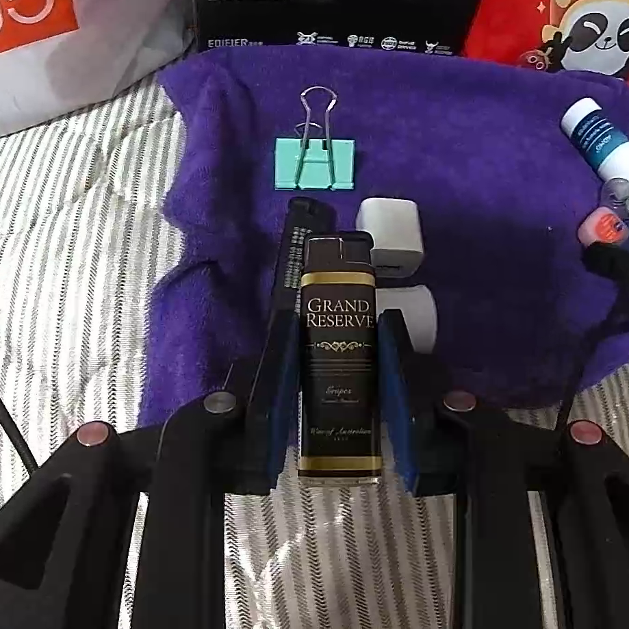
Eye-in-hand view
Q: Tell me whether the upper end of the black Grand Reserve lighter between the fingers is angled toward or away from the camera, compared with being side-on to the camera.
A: away
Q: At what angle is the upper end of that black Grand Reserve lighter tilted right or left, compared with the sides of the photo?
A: 0°
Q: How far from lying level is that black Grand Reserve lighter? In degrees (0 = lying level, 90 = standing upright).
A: 4°
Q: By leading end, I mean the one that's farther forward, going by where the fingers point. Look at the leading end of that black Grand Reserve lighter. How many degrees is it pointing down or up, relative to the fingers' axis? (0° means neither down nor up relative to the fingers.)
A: up by 44°
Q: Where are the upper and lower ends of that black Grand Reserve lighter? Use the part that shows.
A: (341, 231) and (341, 479)
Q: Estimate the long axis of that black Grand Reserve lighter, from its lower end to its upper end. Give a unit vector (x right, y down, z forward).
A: x=0.03, y=-0.96, z=0.29
